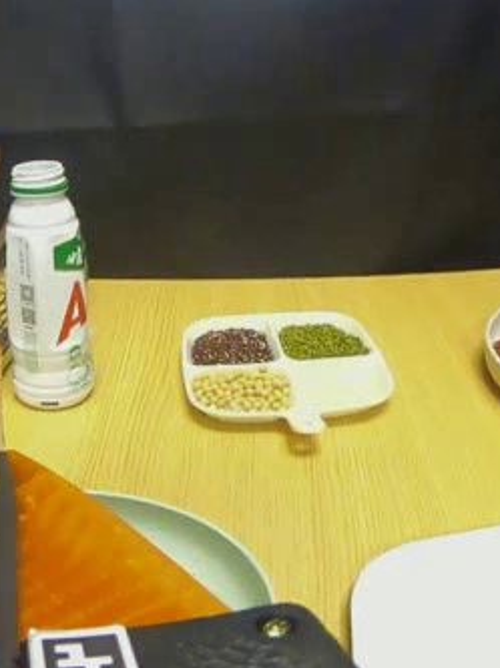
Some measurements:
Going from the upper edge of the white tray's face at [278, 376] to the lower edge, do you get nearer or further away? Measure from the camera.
nearer
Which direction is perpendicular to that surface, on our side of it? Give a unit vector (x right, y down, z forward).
[0.06, -0.86, -0.51]
